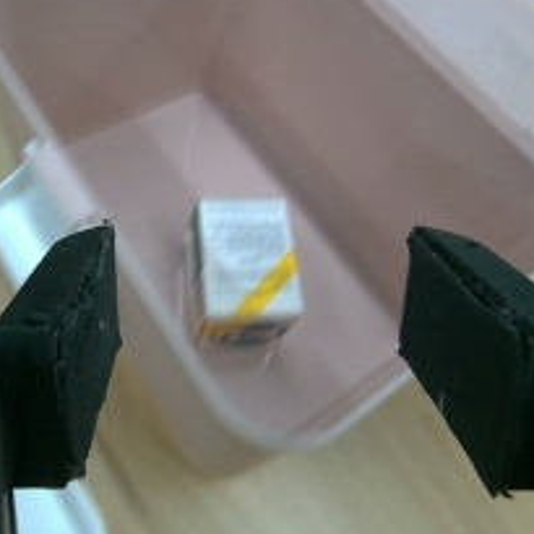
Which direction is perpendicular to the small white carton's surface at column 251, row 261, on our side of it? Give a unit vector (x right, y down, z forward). (0.20, -0.38, -0.90)
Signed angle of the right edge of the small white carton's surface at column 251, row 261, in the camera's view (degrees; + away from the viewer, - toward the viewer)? 11
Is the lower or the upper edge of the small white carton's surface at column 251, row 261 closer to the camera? lower
